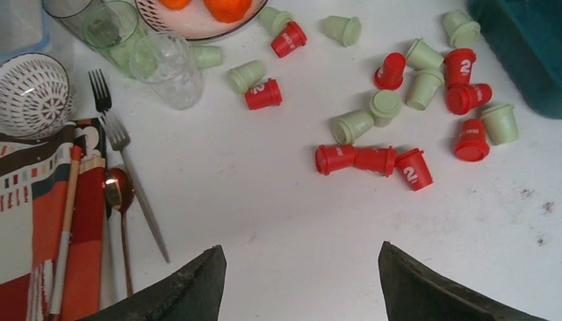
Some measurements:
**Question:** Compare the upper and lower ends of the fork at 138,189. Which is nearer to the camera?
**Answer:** Lower

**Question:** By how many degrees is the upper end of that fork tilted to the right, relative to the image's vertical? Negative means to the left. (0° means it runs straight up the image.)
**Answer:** -22

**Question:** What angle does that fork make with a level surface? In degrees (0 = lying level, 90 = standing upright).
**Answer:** 0°

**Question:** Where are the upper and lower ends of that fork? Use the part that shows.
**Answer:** 107,111 and 168,262

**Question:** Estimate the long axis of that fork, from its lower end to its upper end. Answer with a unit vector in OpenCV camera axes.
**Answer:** [-0.46, -0.81, 0.37]

